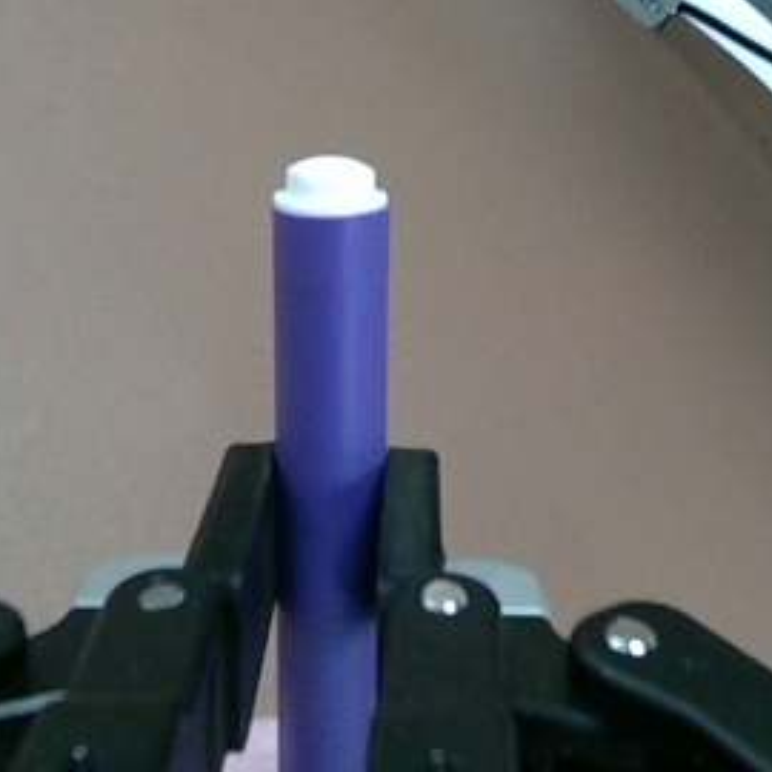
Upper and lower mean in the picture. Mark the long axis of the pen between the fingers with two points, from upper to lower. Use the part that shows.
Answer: [335, 155] and [326, 771]
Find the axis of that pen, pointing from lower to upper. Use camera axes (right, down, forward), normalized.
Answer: [0.02, -0.95, -0.32]
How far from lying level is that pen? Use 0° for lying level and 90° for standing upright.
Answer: 35°
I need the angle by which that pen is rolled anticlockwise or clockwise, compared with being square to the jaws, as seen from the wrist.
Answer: clockwise by 2°
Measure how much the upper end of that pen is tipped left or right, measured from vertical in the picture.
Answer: right by 1°
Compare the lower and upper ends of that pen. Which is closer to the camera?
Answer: the upper end
